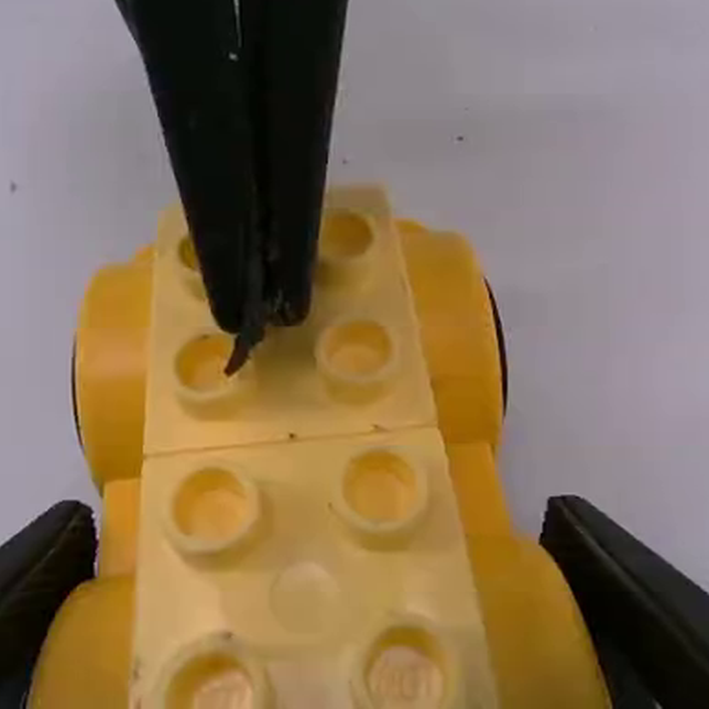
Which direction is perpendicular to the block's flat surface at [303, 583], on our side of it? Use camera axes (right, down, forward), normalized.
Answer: [0.04, -0.50, -0.87]
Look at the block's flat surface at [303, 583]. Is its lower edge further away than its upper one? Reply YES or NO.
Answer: NO
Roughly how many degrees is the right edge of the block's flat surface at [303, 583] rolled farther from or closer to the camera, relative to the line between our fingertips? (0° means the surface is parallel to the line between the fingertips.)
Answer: 1 degree farther from the camera
